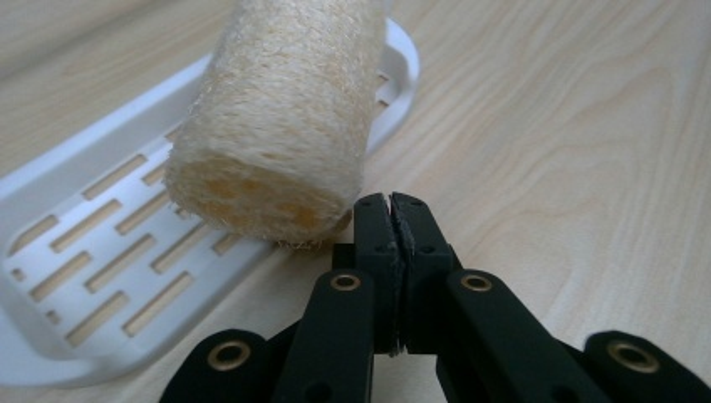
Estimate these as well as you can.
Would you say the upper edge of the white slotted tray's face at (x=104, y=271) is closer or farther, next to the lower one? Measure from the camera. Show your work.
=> Normal (right, down, forward): [0.10, -0.44, -0.89]
Result: farther
